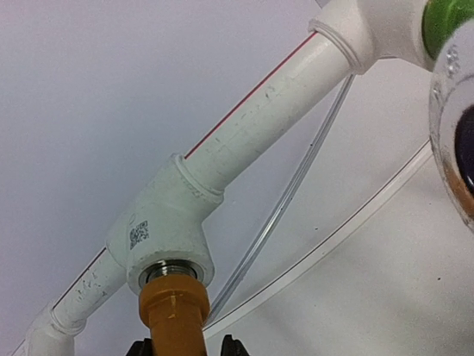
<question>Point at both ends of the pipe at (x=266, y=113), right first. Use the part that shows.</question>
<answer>(x=336, y=47) and (x=197, y=180)</answer>
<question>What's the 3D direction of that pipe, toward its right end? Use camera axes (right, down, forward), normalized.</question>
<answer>[0.72, -0.65, -0.24]</answer>
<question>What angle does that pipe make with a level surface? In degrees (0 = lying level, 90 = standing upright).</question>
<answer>0°</answer>
